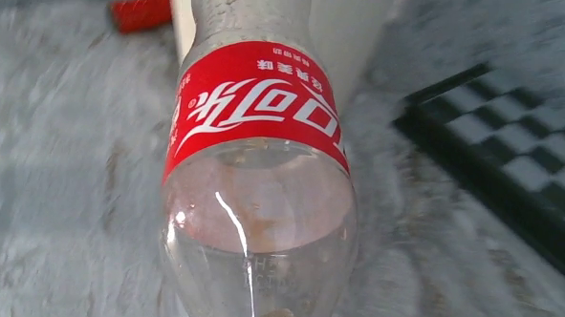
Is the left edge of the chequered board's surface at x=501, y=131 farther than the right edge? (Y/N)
N
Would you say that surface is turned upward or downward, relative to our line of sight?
Up.
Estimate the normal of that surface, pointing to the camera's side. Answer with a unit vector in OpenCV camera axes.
[0.16, -0.68, -0.72]
